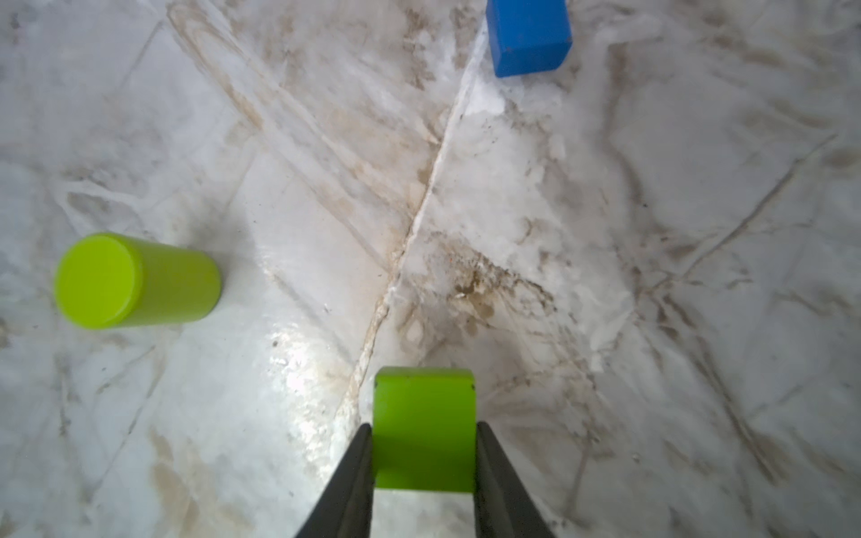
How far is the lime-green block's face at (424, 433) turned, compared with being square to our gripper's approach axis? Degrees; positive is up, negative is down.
30
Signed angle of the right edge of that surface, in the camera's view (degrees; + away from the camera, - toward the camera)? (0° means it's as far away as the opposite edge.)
-3
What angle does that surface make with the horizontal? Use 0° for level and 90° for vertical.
2°
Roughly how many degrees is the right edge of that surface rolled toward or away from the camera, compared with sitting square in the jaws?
toward by 4°
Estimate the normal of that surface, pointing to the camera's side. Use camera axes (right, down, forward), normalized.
x=-0.03, y=-0.05, z=-1.00
